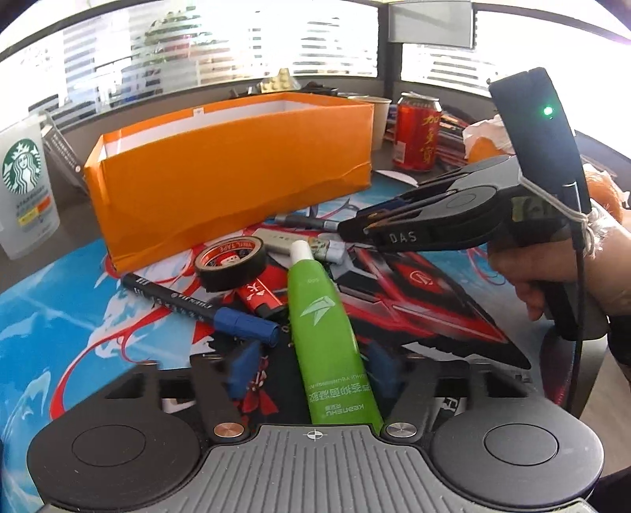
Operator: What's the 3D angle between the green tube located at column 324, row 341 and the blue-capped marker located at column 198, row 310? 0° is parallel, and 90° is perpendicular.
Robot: 58 degrees
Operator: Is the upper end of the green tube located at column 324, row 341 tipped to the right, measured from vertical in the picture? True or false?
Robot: False
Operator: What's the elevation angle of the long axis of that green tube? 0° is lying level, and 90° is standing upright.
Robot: 1 degree
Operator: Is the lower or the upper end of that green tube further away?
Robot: Upper
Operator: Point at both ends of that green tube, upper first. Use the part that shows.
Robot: column 298, row 240 and column 351, row 440
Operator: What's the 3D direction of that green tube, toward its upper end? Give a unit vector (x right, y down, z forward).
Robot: x=-0.18, y=-0.57, z=0.80
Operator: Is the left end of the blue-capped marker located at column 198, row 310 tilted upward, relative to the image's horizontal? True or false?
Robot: True
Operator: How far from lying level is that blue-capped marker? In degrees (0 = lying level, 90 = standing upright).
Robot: 1 degree
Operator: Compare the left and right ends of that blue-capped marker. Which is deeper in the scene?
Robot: Left
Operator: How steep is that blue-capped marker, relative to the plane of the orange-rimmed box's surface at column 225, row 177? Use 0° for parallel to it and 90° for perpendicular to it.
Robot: 56 degrees
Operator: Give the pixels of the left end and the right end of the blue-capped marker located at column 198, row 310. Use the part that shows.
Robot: column 121, row 278 and column 278, row 338
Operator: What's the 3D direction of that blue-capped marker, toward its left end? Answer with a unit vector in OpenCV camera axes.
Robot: x=-0.93, y=-0.20, z=0.31
